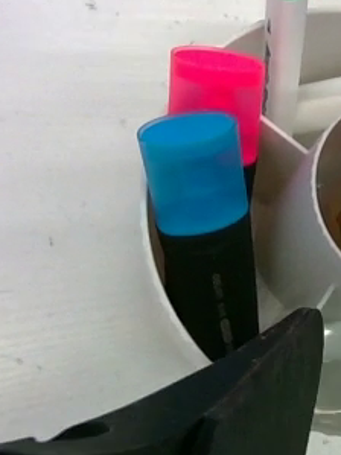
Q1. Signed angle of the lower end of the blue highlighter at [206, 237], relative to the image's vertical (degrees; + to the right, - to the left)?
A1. 8

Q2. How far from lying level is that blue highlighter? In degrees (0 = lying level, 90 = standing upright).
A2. 51°

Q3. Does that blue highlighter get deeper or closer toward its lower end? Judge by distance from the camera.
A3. deeper

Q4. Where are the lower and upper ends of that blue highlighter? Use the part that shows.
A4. [222, 358] and [190, 113]

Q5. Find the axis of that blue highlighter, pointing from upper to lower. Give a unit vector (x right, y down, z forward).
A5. (0.12, 0.77, 0.63)

